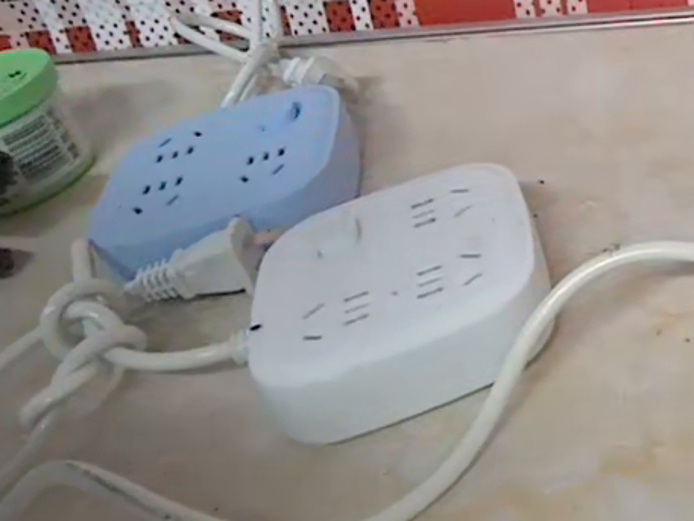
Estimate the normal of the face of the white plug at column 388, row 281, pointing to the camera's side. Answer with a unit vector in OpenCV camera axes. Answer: (-0.37, -0.77, -0.52)
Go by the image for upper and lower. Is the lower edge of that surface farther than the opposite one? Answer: Nope
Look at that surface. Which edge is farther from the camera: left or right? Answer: Left
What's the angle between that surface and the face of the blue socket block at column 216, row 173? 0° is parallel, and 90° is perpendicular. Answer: 2 deg
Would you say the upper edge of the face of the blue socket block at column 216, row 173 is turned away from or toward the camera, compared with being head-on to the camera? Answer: Away
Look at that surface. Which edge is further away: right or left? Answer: Left
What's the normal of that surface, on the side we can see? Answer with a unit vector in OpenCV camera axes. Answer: (-0.37, -0.75, -0.55)
